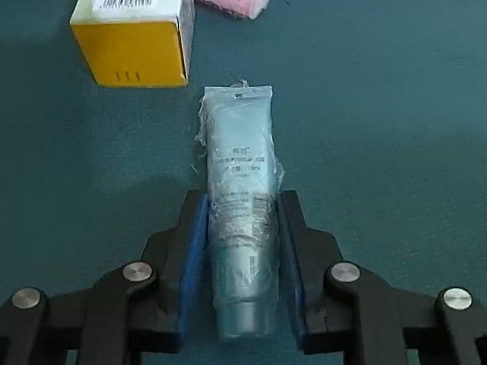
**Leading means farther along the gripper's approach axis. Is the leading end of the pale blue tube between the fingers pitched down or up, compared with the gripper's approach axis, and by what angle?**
Up by 40°

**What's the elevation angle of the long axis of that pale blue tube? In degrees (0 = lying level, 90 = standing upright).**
2°

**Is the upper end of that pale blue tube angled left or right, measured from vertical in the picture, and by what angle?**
Left by 3°

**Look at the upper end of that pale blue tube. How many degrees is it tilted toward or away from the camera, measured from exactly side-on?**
Away by 21°

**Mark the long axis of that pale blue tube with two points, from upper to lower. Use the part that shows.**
[235, 81] and [248, 339]

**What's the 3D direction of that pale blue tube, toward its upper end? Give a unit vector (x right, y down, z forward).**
[-0.05, -0.92, 0.39]

